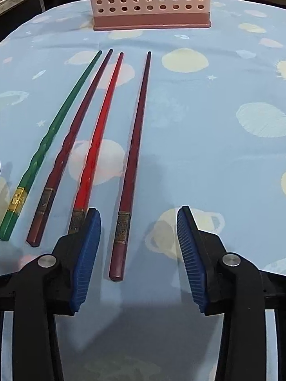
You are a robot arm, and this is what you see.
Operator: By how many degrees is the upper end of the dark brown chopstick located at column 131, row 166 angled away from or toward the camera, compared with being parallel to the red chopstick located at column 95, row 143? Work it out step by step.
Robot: Ends: upper column 149, row 51; lower column 114, row 281
Axis, lower to upper (right, down, forward): [0.09, -0.85, 0.52]
Other ends: upper column 122, row 52; lower column 74, row 235
Other axis, lower to upper: [0.07, -0.85, 0.52]
Result: 0 degrees
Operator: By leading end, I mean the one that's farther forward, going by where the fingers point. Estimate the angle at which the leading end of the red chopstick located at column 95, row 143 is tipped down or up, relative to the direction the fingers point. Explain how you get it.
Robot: Ends: upper column 122, row 52; lower column 74, row 235
Axis, lower to upper (right, down, forward): [0.07, -0.85, 0.52]
Fingers: [-0.02, -0.39, 0.92]
Result: up by 36 degrees
